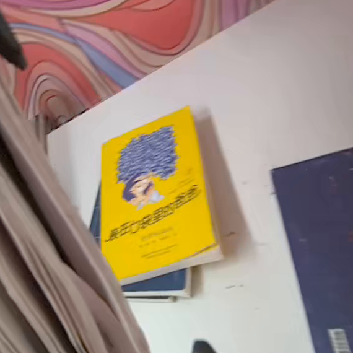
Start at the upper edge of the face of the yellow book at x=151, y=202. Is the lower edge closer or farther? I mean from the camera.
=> closer
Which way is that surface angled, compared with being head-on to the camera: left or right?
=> left
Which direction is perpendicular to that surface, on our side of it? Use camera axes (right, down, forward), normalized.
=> [-0.42, -0.55, -0.73]
